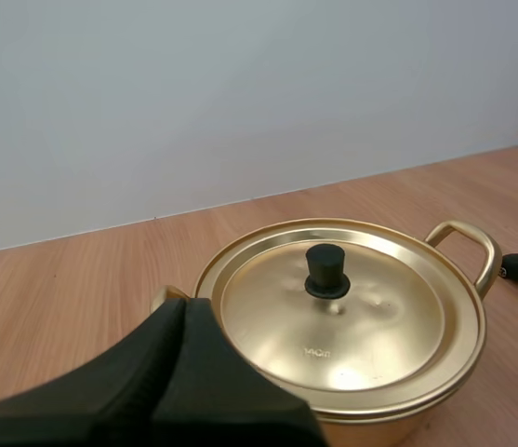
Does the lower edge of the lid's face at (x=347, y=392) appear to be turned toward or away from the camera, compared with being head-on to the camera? Toward
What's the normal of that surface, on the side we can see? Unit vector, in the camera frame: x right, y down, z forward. (-0.08, -0.87, -0.49)
